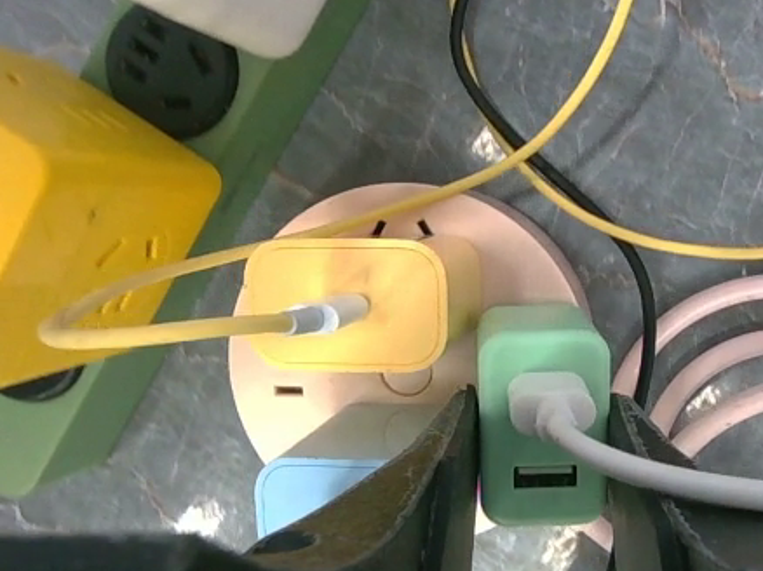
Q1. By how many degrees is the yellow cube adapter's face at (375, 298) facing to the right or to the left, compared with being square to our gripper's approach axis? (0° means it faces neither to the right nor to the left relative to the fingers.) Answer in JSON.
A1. {"direction": "left", "degrees": 2}

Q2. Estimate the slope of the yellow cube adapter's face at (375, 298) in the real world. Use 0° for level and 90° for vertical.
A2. 5 degrees

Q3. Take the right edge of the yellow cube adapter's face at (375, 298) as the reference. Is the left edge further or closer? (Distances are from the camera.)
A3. further

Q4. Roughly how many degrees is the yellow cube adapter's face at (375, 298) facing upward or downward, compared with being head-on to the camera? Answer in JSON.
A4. {"direction": "down", "degrees": 4}

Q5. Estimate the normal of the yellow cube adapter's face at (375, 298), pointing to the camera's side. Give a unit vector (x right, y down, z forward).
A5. (-0.27, 0.04, -0.96)

